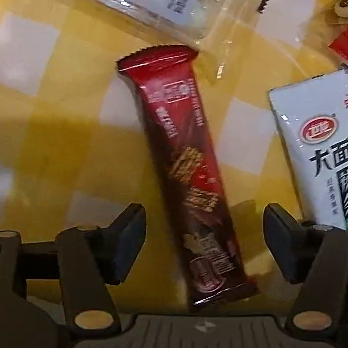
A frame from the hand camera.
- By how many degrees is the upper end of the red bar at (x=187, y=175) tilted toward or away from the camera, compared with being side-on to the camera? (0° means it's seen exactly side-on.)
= toward by 17°
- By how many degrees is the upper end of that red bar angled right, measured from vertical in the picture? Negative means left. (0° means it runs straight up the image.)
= -14
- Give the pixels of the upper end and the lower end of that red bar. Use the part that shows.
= (x=156, y=45) and (x=220, y=304)
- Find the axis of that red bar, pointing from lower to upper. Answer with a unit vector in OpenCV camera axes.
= (-0.24, -0.94, -0.24)
